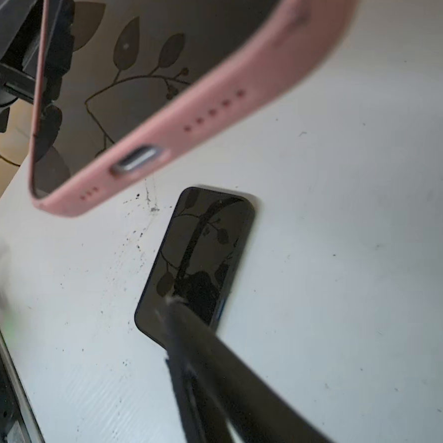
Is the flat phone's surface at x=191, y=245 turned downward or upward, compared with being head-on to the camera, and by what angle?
20 degrees up
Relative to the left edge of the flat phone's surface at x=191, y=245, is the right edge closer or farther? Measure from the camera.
closer
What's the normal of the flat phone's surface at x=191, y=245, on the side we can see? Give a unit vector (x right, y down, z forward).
[-0.35, -0.35, -0.87]
